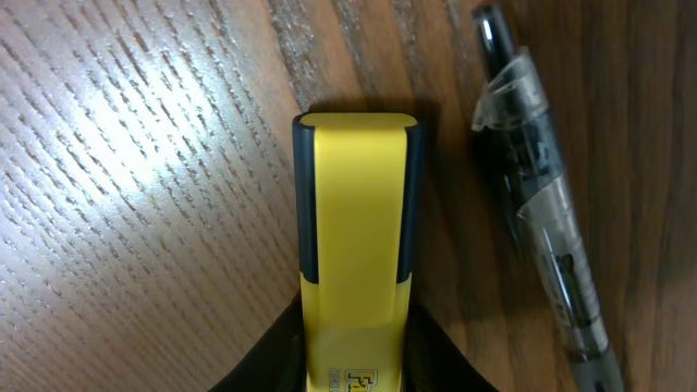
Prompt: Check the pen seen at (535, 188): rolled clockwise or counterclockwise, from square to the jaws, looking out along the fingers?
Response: Counterclockwise.

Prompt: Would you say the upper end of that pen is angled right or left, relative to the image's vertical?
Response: Left.

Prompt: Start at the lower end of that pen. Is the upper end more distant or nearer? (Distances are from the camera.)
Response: Nearer.

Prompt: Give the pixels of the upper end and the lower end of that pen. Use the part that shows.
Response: (474, 10) and (602, 391)

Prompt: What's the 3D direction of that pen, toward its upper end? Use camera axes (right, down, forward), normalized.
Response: (-0.46, -0.81, -0.35)

